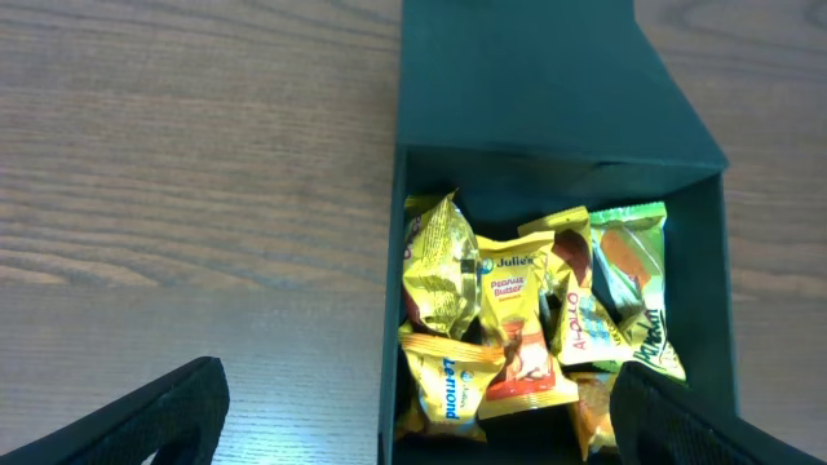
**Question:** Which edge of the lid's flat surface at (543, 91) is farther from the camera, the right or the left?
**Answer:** right

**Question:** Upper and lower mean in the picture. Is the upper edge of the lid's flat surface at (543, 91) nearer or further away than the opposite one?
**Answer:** further away

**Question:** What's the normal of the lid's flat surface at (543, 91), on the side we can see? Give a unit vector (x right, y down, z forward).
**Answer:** x=0.08, y=-0.61, z=-0.79

